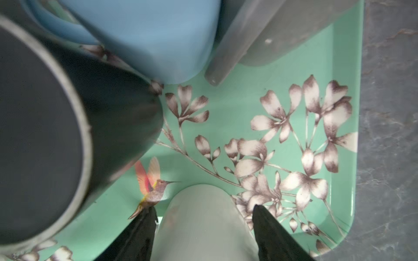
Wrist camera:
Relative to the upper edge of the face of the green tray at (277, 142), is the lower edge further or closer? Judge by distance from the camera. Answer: further
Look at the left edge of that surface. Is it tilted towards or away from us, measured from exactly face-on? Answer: towards
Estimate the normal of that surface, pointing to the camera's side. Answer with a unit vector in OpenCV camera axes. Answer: [0.07, 0.16, -0.98]
